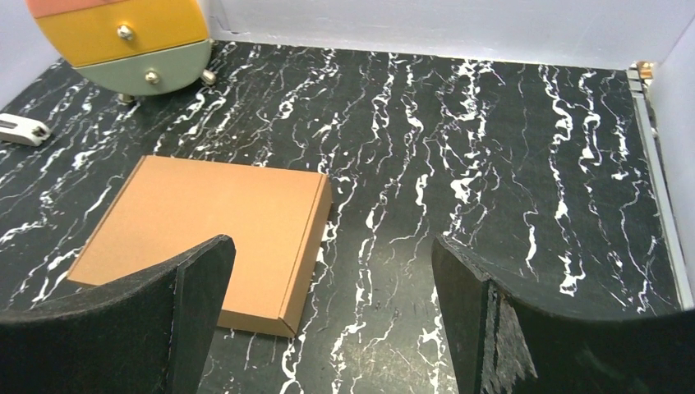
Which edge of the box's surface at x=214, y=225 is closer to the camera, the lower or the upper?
Lower.
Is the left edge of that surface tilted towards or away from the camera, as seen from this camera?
Away.
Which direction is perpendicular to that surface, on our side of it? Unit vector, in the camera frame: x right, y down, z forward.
x=-0.10, y=-0.56, z=-0.82
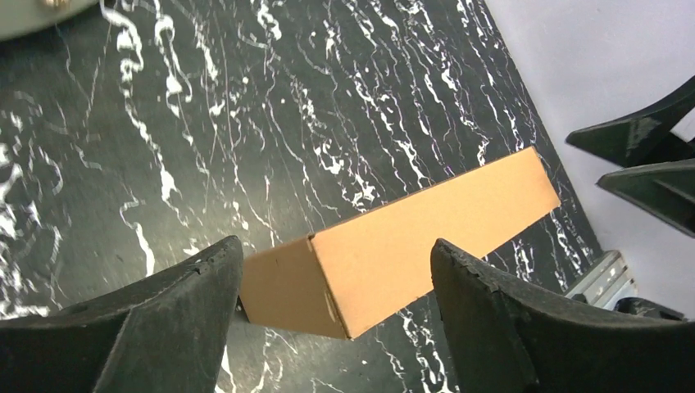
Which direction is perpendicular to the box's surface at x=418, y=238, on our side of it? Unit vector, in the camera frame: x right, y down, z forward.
x=0.47, y=-0.33, z=-0.82
